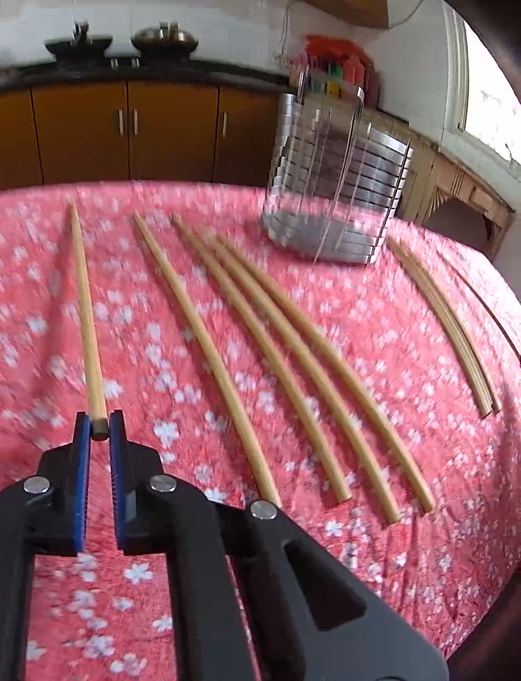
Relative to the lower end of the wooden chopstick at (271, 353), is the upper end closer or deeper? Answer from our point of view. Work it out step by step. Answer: Ends: upper (174, 217); lower (345, 501)
Axis, lower to upper (right, down, forward): (-0.47, -0.73, 0.50)
Result: Deeper.
